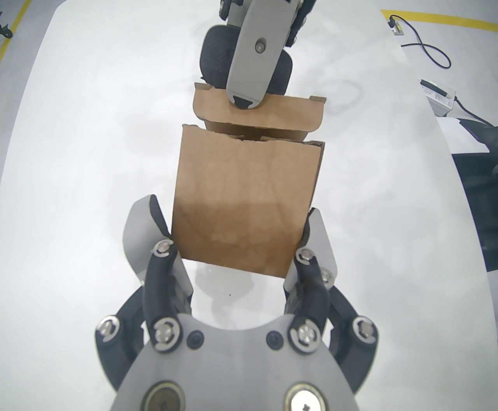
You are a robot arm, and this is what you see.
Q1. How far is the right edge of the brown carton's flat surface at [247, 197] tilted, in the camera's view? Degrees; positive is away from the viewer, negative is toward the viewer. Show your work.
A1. Normal (right, down, forward): [0.02, 0.07, -1.00]
Result: 0

